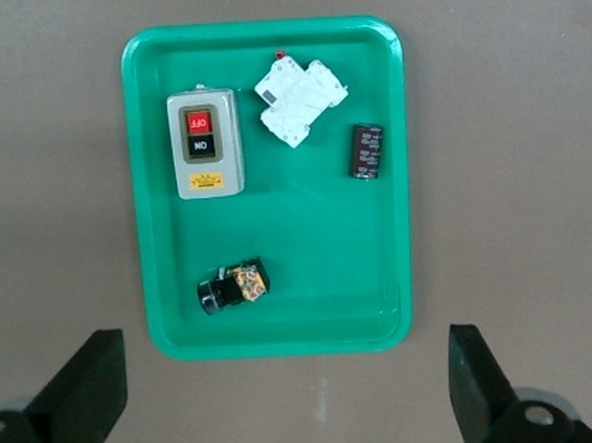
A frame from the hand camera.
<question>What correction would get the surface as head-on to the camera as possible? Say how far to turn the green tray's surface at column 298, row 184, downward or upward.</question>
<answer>turn it 13 degrees up</answer>
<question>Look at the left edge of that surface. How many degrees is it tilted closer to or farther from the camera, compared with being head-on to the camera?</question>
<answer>3 degrees farther</answer>
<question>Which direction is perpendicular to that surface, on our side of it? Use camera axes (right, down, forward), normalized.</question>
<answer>[-0.05, 0.29, -0.95]</answer>
